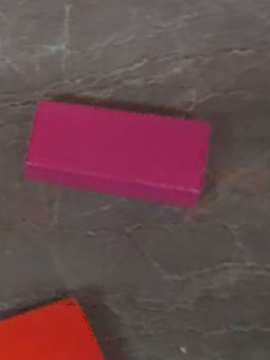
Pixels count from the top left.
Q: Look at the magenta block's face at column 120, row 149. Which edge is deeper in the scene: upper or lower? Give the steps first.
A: Normal (right, down, forward): x=0.12, y=-0.41, z=-0.91
Result: Upper.
